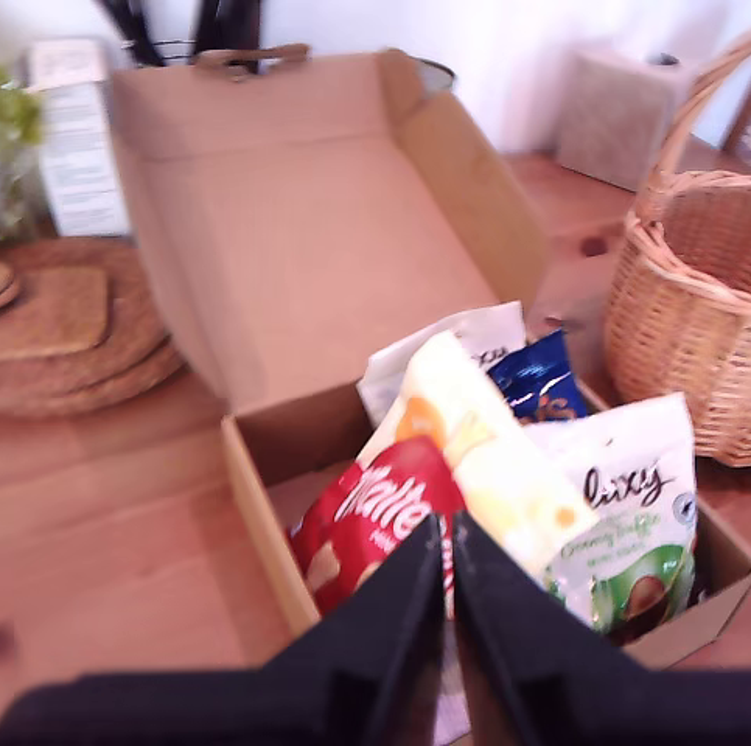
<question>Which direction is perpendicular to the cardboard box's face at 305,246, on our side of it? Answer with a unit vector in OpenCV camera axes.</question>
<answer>[0.17, -0.56, -0.81]</answer>
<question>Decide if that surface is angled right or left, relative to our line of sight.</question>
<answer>right</answer>
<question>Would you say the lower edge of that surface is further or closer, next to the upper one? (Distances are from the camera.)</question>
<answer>closer</answer>
